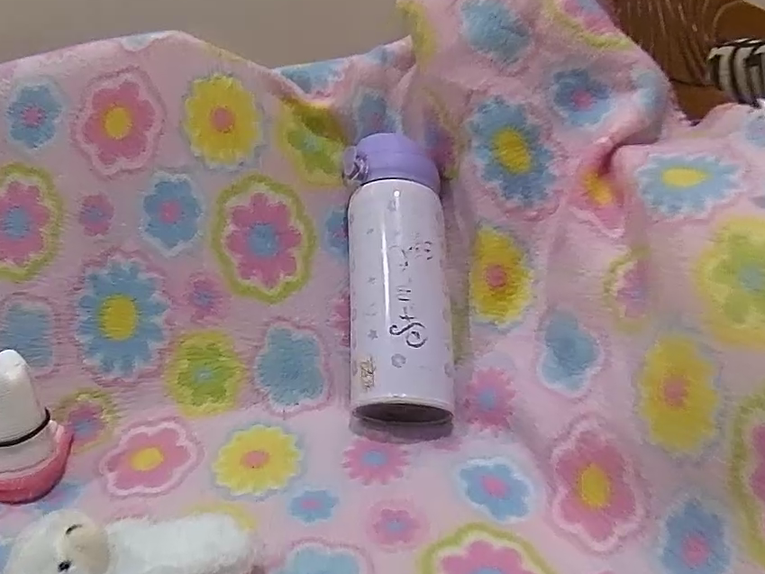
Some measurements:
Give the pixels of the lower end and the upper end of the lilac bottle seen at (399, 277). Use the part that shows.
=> (406, 424) and (385, 132)
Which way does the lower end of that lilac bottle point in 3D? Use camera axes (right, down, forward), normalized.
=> x=0.03, y=0.91, z=-0.42
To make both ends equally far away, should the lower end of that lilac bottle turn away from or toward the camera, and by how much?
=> turn it 27° away from the camera
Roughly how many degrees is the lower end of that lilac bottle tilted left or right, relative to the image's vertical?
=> 4° right
